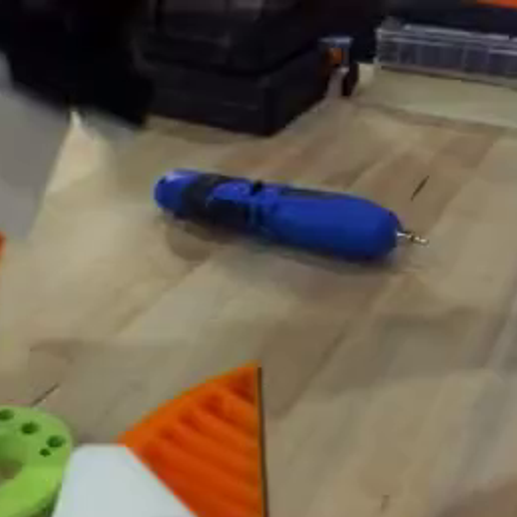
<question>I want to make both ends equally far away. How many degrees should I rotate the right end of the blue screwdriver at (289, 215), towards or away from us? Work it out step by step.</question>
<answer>Ends: right (423, 245); left (155, 185)
Axis, left to right (right, down, forward): x=0.89, y=0.22, z=-0.41
Result: Turn it away from us by 23°.</answer>
